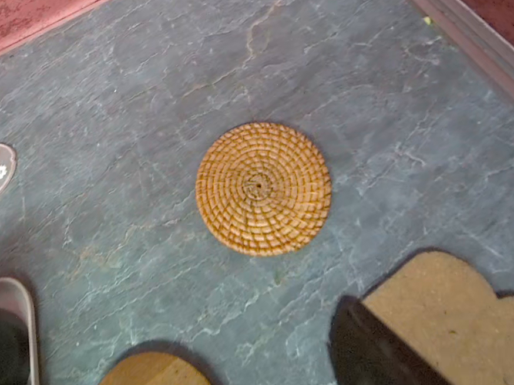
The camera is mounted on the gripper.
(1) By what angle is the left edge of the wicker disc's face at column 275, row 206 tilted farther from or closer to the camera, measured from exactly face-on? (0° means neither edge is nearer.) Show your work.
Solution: Normal (right, down, forward): [-0.14, -0.36, -0.92]
Result: Farther from the camera by 6°.
